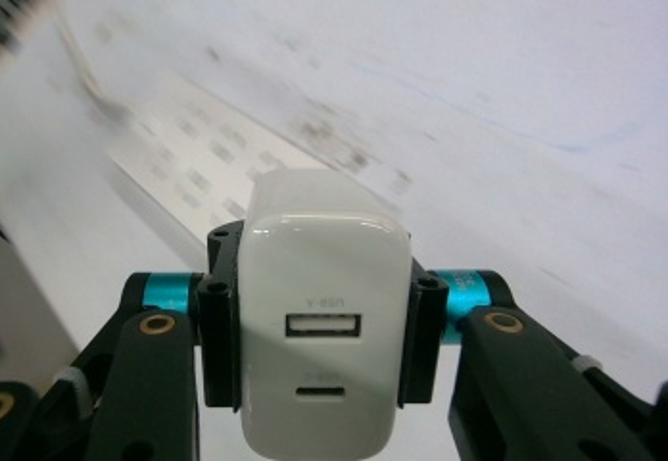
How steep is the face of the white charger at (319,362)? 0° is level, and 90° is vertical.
42 deg
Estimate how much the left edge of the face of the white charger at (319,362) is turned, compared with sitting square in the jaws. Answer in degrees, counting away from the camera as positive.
2
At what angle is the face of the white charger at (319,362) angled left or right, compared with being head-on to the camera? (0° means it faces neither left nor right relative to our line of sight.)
7 deg right
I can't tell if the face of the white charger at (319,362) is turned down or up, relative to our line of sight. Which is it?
Down
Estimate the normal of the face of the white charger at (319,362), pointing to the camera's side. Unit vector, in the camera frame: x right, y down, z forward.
[0.14, 0.26, -0.96]
